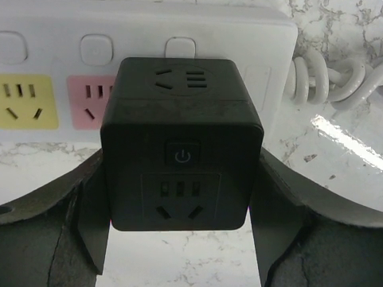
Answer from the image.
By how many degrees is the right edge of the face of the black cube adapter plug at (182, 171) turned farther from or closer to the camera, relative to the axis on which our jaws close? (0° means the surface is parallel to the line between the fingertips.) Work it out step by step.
Normal (right, down, forward): [0.06, 0.60, -0.80]
Line between the fingertips: [1.00, -0.01, 0.01]
Result: farther by 3°
